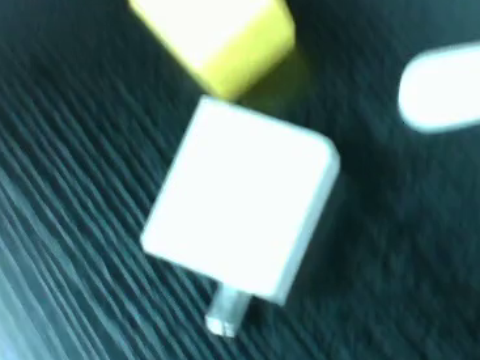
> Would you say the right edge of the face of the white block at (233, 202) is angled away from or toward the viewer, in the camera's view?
toward
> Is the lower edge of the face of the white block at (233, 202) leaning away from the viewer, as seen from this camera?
no
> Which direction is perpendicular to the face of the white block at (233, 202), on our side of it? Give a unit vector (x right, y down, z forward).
x=-0.19, y=-0.32, z=-0.93
